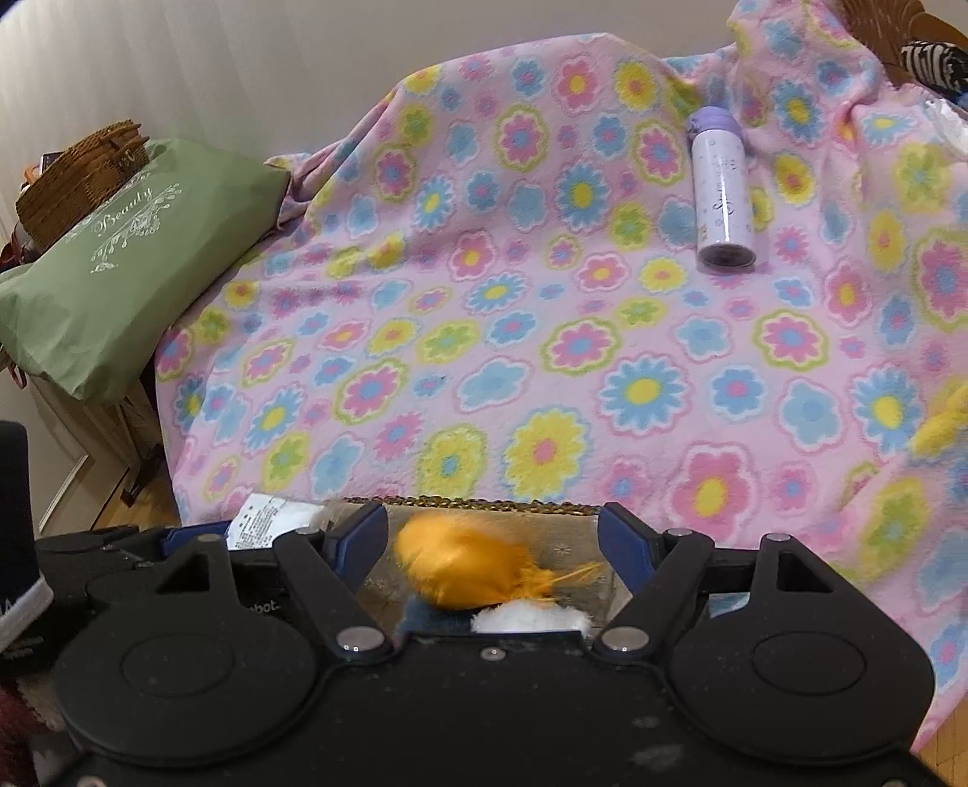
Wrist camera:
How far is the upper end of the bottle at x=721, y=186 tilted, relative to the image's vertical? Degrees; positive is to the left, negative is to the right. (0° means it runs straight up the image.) 4
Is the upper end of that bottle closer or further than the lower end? Further.
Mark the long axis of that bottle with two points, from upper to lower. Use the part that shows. x=713, y=106 and x=723, y=268
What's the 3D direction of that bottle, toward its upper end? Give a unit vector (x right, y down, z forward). x=0.16, y=-0.98, z=0.08
